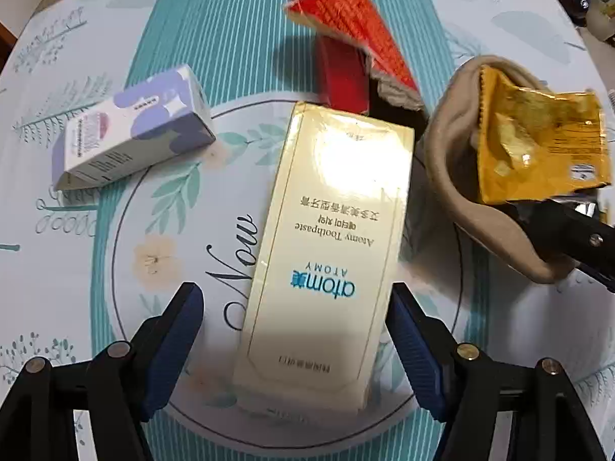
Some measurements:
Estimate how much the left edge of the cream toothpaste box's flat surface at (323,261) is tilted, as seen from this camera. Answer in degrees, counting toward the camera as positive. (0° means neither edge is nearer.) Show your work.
Normal (right, down, forward): x=0.00, y=-0.11, z=-0.99
Result: 3

